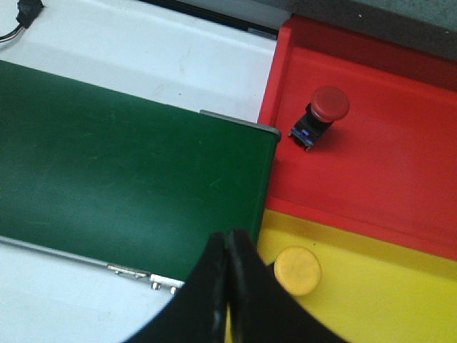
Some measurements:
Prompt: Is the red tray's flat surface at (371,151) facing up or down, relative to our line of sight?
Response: Up

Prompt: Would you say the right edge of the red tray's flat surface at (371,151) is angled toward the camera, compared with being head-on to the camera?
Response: No

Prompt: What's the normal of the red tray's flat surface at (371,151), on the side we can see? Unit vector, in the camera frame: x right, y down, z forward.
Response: [0.14, -0.36, -0.92]

